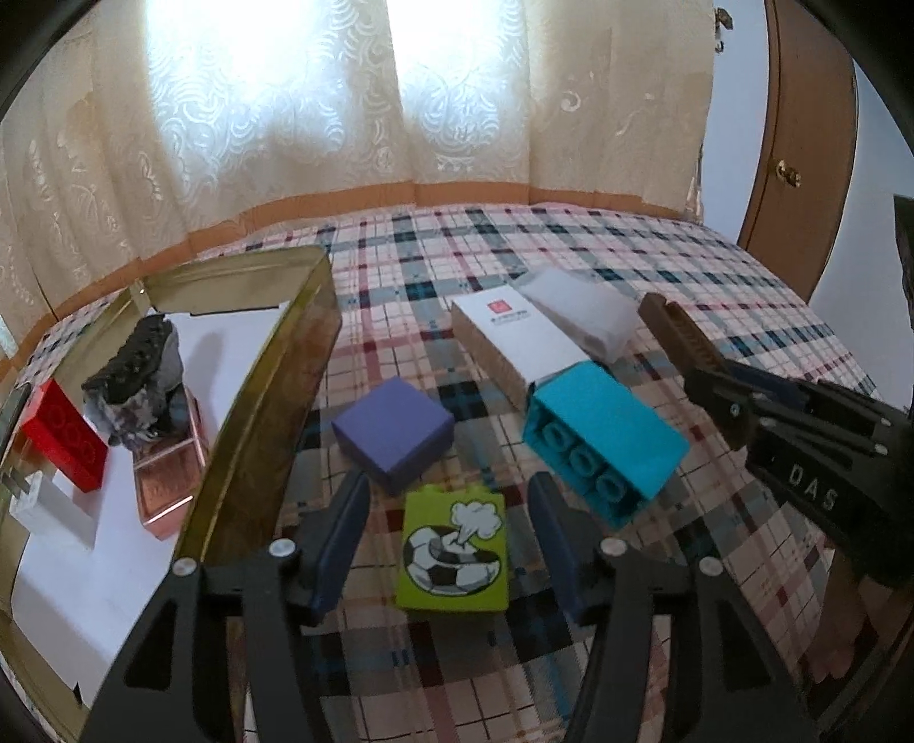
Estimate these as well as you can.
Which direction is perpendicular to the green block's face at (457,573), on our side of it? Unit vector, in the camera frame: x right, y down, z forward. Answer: [-0.02, -0.47, -0.88]
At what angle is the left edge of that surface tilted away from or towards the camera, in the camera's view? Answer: Away by 1 deg.
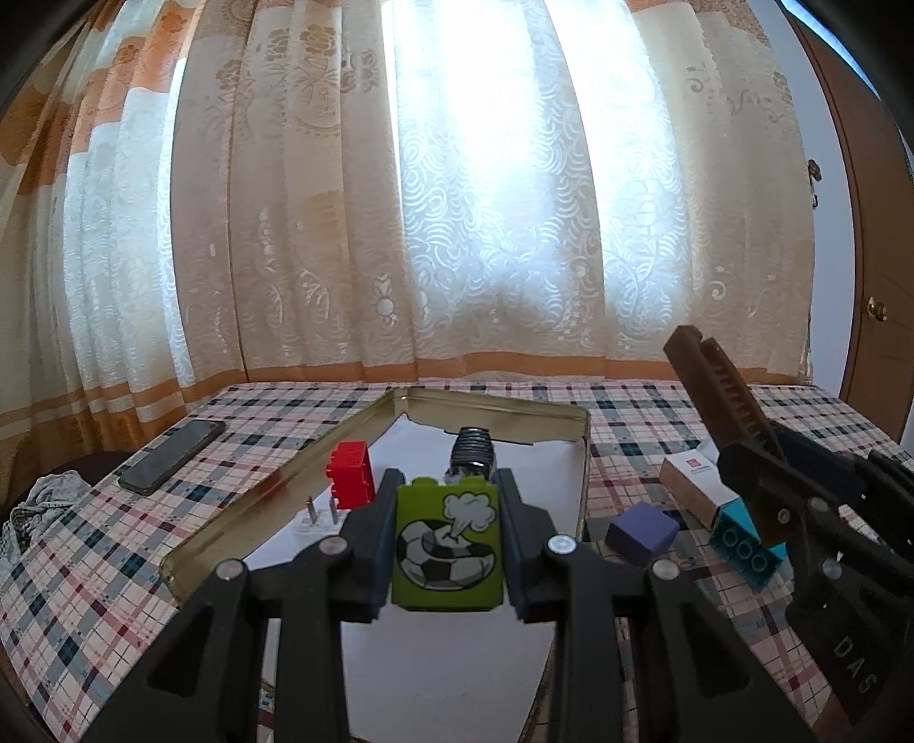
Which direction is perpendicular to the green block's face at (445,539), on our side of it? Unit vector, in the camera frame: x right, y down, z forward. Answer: [0.01, -0.67, -0.74]
